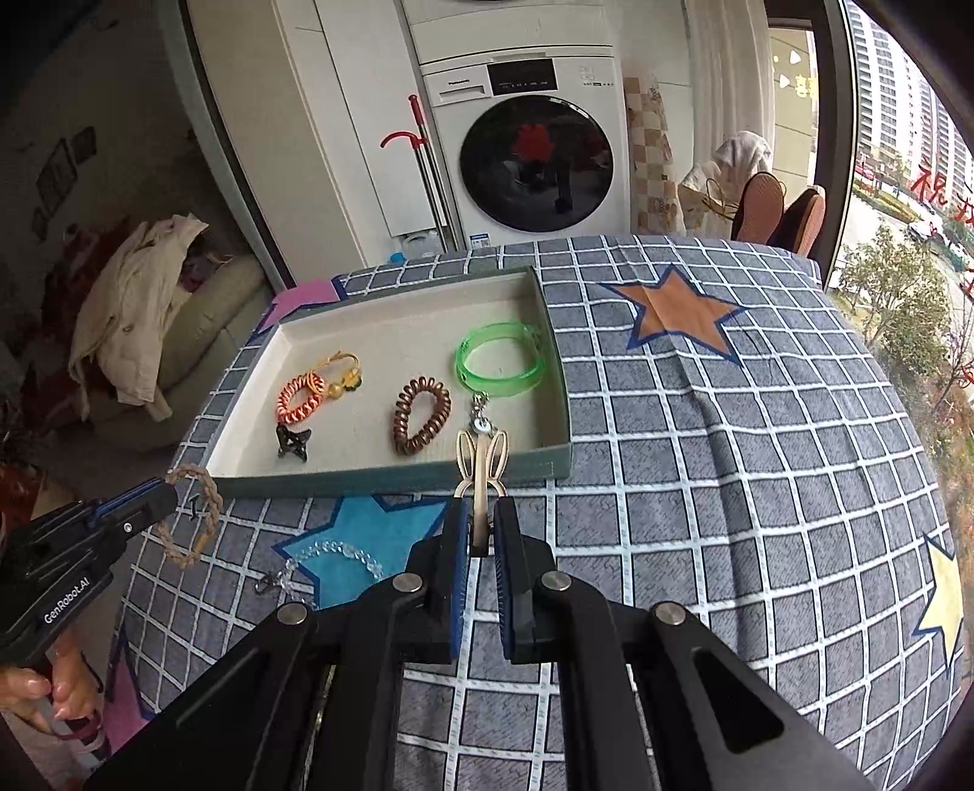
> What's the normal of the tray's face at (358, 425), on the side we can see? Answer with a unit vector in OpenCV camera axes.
[-0.18, -0.66, -0.73]
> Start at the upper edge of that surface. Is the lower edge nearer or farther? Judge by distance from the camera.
nearer
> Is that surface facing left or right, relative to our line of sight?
left
